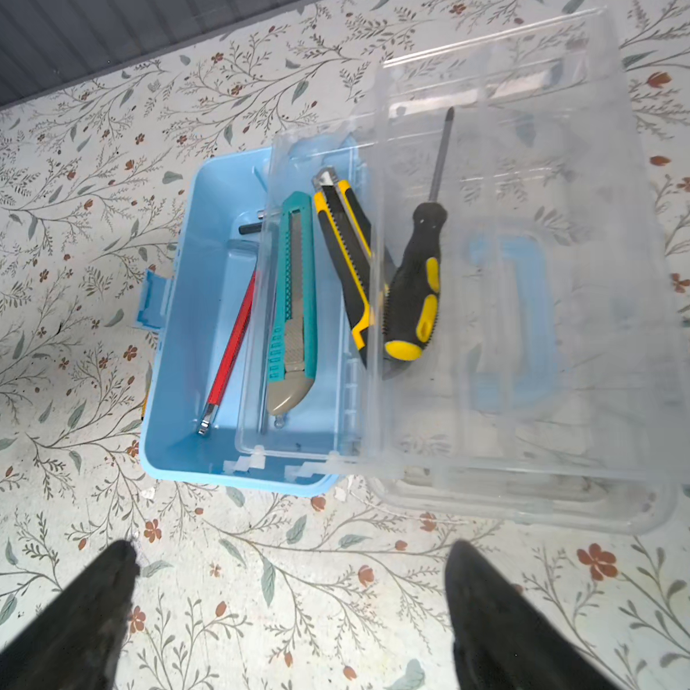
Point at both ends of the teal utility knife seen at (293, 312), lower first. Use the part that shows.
(291, 428) and (296, 191)
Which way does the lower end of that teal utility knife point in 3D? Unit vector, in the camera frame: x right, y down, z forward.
(0.03, 0.92, -0.38)
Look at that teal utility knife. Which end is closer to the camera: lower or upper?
lower
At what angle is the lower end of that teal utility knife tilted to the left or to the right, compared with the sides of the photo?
1 degree left
